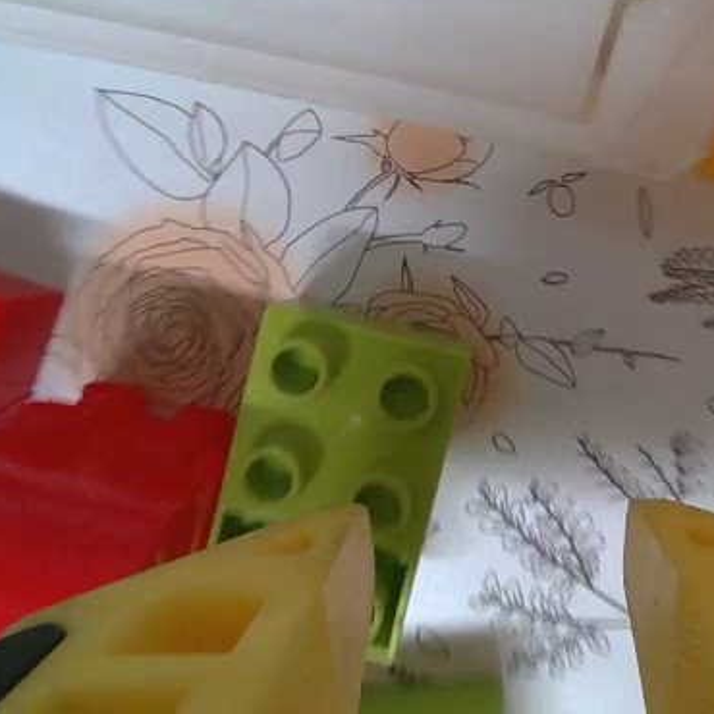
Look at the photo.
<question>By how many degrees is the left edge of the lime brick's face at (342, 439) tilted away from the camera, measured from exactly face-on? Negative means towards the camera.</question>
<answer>8</answer>
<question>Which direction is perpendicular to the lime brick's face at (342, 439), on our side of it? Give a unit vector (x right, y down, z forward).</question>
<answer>x=-0.12, y=0.07, z=-0.99</answer>
